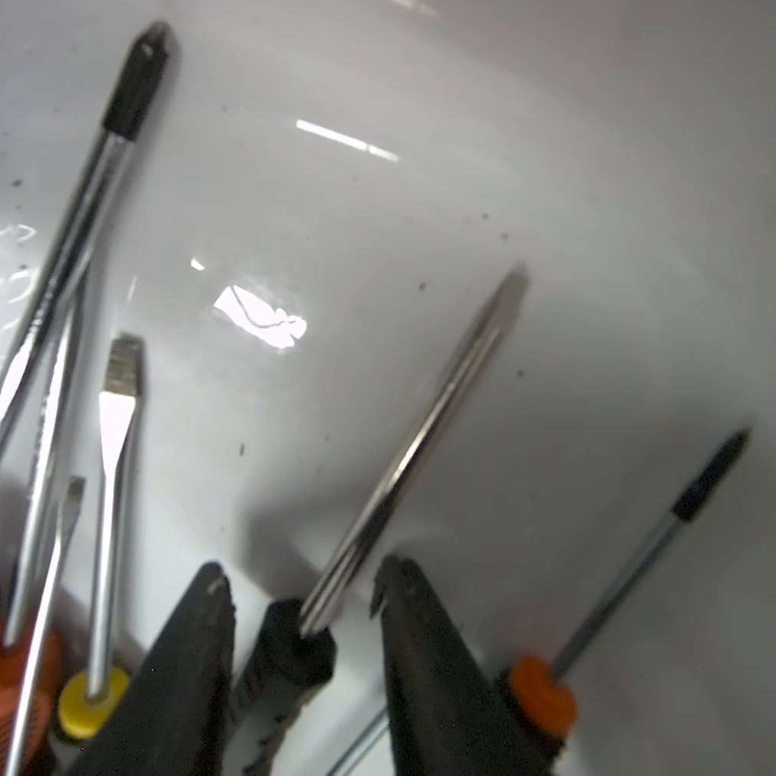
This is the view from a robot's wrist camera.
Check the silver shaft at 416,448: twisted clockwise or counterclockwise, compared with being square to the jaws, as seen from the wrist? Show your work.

Ends: upper 523,271; lower 301,637
Axis, lower to upper (right, down, forward): [0.48, -0.80, -0.36]
Fingers: [-0.13, -0.57, 0.81]
Result: CW.

